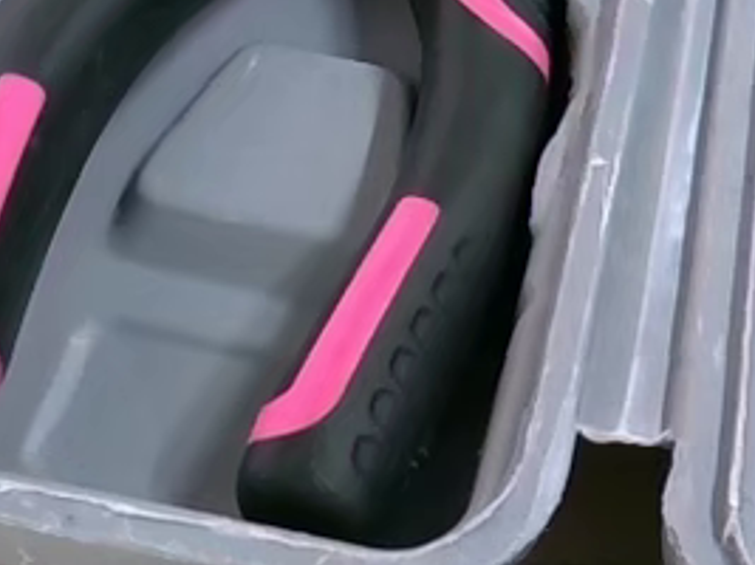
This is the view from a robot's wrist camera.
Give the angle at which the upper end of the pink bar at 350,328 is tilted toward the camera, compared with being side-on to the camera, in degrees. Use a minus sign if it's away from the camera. -34
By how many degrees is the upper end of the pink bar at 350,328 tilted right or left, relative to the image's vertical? 31° right.
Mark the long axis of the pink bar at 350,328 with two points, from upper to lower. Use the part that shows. 428,199 and 273,454
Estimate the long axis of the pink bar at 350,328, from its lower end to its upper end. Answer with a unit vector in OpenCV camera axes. x=0.43, y=-0.69, z=0.58
